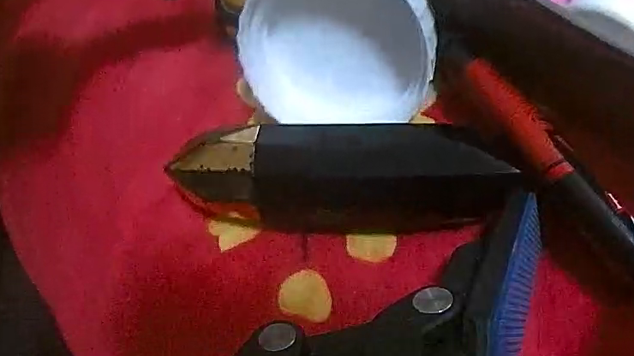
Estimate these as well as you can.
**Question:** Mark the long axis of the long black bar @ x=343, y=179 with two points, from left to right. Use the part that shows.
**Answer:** x=167, y=167 and x=523, y=181

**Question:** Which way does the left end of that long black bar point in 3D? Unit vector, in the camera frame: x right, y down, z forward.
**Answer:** (-0.95, -0.02, 0.32)

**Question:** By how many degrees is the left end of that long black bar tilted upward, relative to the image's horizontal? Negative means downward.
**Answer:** 2

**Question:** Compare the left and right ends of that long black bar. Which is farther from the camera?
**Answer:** Left

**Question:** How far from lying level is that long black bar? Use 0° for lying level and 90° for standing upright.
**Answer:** 4°

